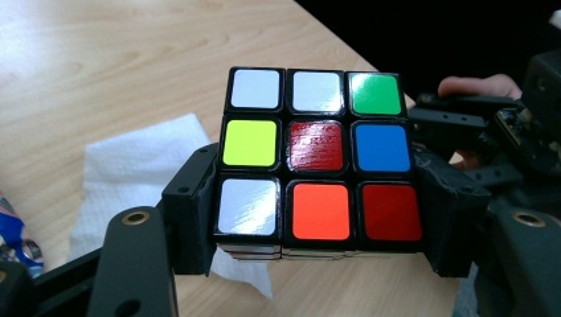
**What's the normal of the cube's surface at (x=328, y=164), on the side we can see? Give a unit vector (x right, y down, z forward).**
(-0.02, -0.38, -0.92)

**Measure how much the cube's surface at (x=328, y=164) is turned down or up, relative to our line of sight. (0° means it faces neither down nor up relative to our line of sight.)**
Up by 22°

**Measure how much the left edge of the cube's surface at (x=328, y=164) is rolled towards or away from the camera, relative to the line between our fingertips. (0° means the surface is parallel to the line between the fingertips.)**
Away by 1°

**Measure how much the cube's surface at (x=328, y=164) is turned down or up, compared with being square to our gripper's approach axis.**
Up by 40°

